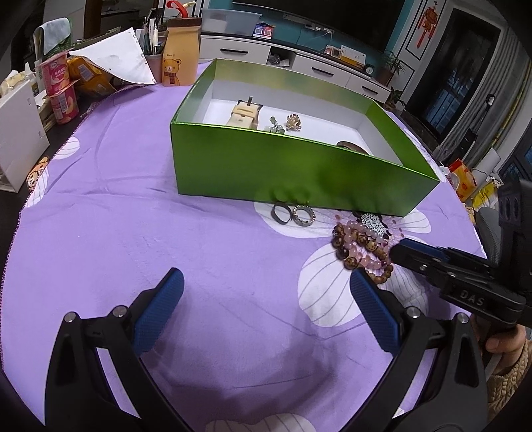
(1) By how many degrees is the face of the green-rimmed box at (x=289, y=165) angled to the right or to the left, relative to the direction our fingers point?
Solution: 4 degrees to the right
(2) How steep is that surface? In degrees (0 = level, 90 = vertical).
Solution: 90 degrees
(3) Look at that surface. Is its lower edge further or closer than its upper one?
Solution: further
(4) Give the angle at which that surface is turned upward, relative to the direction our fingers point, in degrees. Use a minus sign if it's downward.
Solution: -40
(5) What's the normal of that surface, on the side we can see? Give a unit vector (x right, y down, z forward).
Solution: [0.06, 0.83, -0.55]
